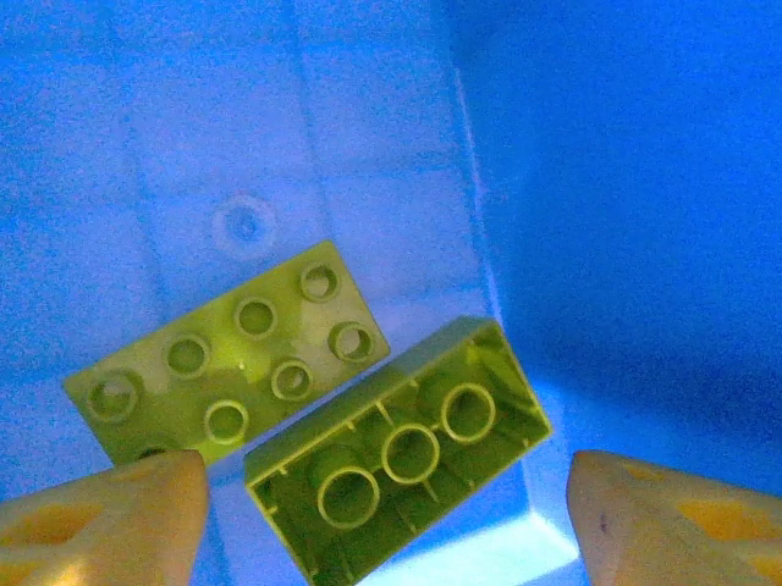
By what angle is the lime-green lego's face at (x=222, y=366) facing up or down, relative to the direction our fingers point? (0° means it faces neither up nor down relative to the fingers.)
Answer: up by 27°
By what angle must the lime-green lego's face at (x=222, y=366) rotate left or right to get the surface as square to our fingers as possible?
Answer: turn it left by 23°
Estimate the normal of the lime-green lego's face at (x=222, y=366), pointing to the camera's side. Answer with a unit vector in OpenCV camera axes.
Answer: [0.36, -0.01, -0.93]
